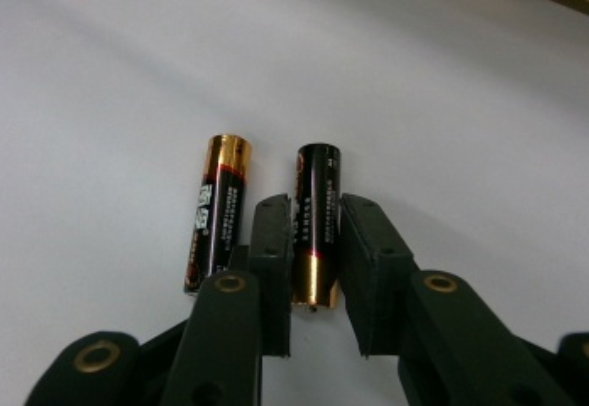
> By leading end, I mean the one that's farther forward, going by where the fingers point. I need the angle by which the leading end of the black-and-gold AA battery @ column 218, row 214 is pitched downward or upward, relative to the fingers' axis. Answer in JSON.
{"direction": "up", "degrees": 55}
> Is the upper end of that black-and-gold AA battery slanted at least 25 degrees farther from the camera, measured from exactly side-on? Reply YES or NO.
NO
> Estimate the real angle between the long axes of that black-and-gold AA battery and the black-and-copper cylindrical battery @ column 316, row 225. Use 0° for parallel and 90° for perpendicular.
6 degrees.
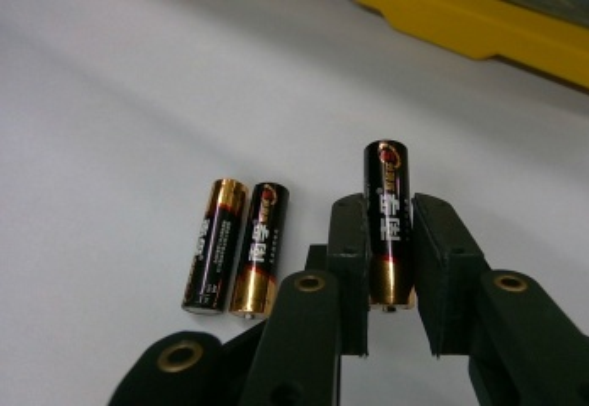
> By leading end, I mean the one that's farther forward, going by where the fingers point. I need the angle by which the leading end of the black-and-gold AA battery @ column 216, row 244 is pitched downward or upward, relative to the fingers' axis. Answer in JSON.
{"direction": "up", "degrees": 48}
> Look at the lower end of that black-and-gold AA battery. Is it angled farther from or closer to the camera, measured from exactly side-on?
Closer.
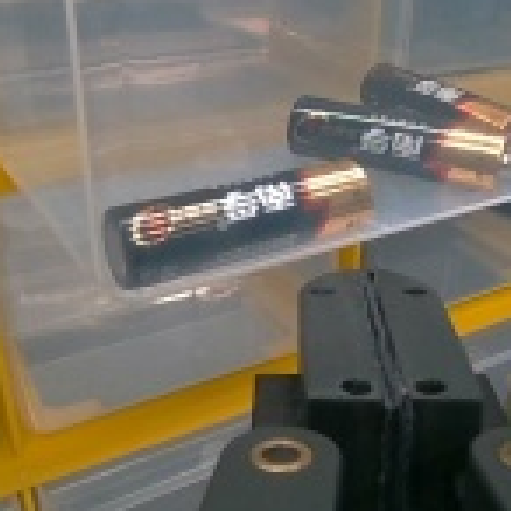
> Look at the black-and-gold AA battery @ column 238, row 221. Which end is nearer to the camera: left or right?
The left end.
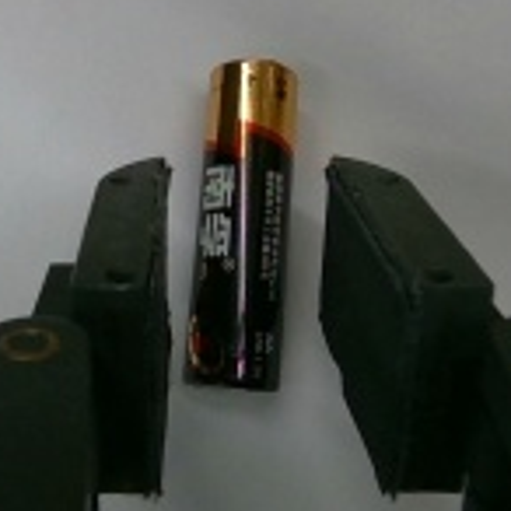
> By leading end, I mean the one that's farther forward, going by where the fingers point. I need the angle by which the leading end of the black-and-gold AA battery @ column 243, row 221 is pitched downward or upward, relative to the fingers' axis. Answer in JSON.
{"direction": "up", "degrees": 61}
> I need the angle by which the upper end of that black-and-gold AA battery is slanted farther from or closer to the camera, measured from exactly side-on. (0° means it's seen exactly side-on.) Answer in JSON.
{"direction": "farther", "degrees": 10}
